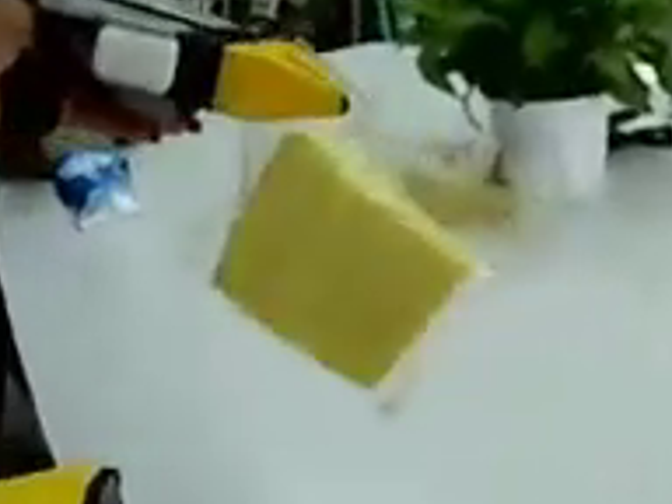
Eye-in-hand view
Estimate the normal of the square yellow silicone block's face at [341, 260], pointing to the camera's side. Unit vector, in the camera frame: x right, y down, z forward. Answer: [-0.30, 0.19, -0.94]
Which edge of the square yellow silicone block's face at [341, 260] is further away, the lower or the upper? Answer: The lower edge.
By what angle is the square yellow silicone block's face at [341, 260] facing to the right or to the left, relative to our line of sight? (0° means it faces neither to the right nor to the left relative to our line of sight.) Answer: To the left by 17°.
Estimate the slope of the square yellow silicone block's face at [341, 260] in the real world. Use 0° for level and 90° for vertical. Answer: 74°.
